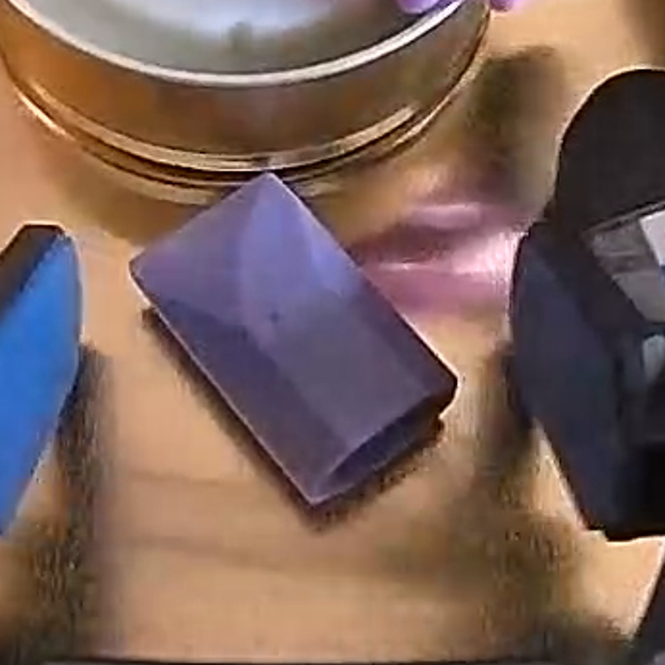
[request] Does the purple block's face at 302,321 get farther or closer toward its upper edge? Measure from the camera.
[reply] farther
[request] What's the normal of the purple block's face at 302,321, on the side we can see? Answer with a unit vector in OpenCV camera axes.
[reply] x=-0.14, y=-0.41, z=-0.90
